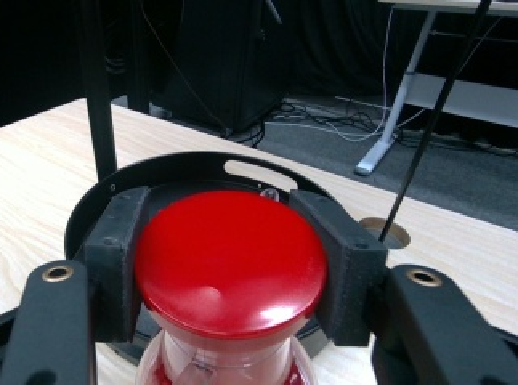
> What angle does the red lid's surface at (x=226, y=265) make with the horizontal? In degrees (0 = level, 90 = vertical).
5 degrees.
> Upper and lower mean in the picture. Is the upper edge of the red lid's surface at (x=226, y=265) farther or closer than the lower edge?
Farther.
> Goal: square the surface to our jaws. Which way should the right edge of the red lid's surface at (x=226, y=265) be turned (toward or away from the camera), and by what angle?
Turn it away from the camera by 1 degree.
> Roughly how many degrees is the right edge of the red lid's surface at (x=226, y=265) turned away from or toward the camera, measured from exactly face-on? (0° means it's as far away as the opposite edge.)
Away from the camera by 5 degrees.
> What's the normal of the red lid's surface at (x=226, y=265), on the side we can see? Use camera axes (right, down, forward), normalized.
(0.12, -0.78, -0.62)
